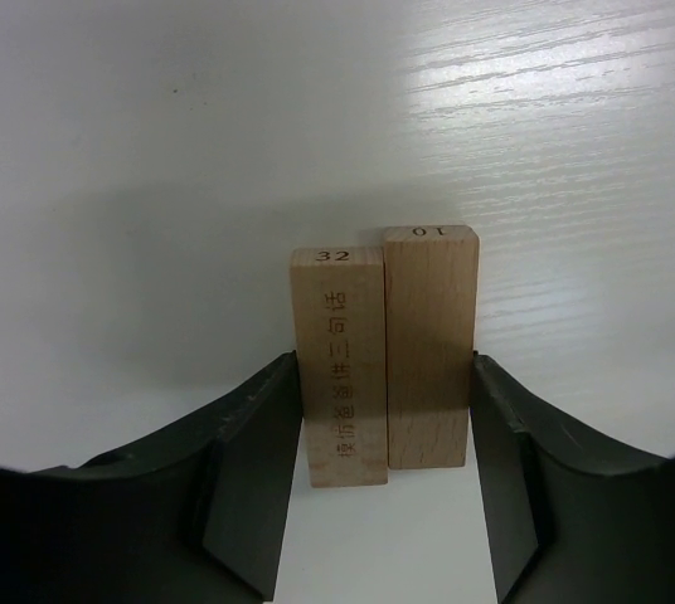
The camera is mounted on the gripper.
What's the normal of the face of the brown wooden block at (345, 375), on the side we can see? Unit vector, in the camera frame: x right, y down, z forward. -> x=-0.06, y=0.43, z=-0.90
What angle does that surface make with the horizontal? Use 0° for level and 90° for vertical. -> 2 deg.
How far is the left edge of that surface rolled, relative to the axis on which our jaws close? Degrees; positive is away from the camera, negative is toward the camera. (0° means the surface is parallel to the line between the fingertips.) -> -3
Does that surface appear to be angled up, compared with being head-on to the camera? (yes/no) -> No.
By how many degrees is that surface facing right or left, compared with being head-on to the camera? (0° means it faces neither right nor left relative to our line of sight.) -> Left by 3 deg.
